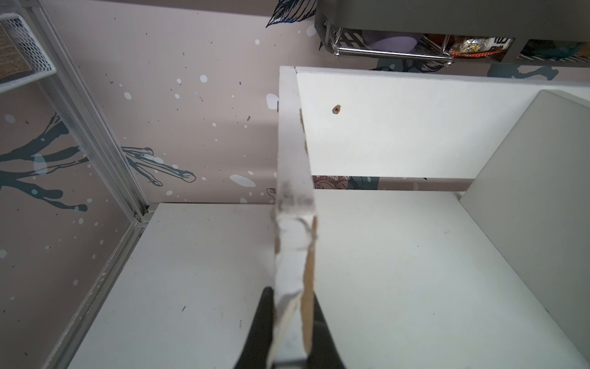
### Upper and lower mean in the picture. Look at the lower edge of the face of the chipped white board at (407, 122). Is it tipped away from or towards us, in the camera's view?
away from us

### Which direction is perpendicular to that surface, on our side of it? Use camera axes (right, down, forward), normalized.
[0.07, 0.65, -0.76]

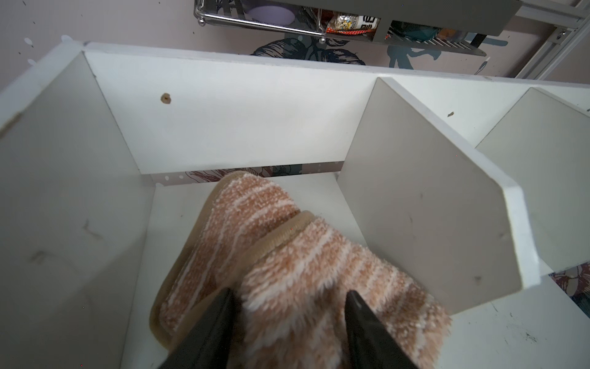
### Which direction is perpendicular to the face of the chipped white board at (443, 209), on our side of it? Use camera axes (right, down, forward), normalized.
[-0.95, 0.10, -0.28]

